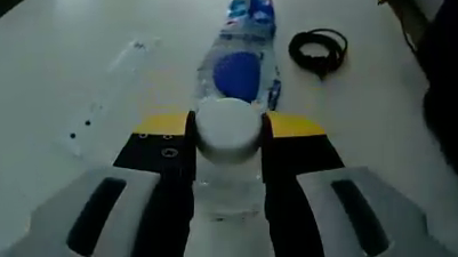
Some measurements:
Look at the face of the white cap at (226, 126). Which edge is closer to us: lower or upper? Lower.
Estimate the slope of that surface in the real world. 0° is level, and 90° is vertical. 1 degree.
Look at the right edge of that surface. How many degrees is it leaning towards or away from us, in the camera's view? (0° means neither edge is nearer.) Towards by 5 degrees.
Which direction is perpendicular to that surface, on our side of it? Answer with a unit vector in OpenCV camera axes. x=-0.07, y=-0.48, z=-0.87
